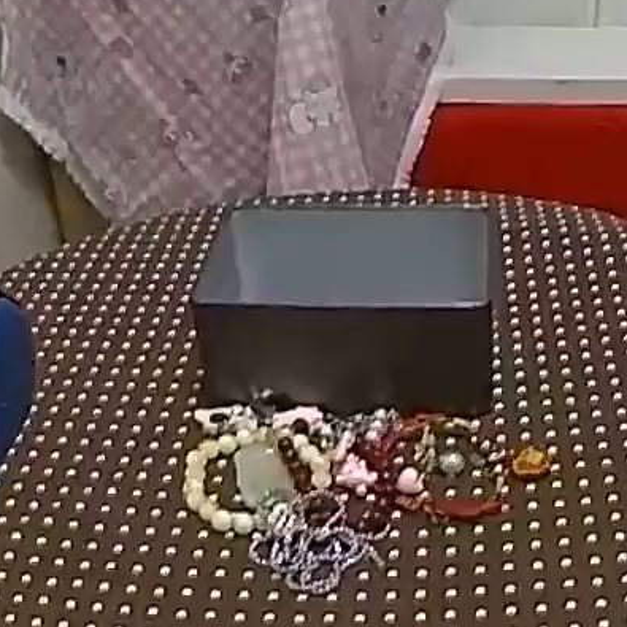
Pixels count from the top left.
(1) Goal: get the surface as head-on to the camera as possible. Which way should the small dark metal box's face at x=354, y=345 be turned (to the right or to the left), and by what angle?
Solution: turn it 8 deg right
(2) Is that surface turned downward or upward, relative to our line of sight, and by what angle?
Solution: 36 deg down
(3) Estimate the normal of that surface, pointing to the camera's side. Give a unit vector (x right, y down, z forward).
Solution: [-0.14, 0.55, -0.82]
